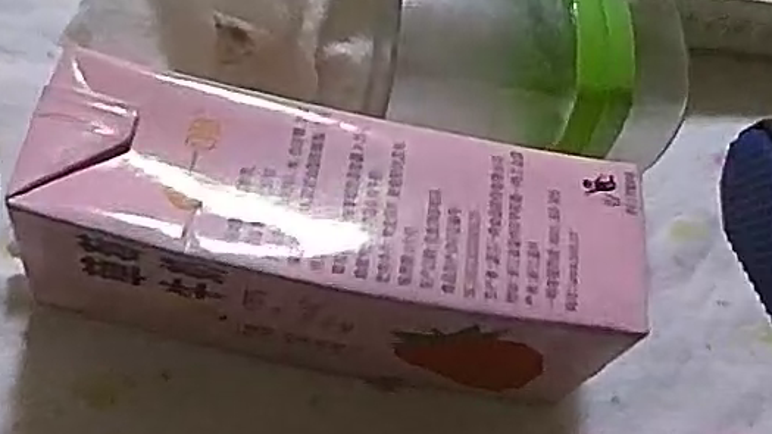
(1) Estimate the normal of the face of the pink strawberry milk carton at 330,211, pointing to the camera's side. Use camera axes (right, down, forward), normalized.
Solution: x=0.20, y=-0.42, z=-0.88
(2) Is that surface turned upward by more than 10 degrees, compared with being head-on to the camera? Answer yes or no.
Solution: yes
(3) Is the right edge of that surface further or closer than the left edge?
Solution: further
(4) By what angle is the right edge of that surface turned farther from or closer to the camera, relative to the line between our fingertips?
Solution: farther by 9 degrees
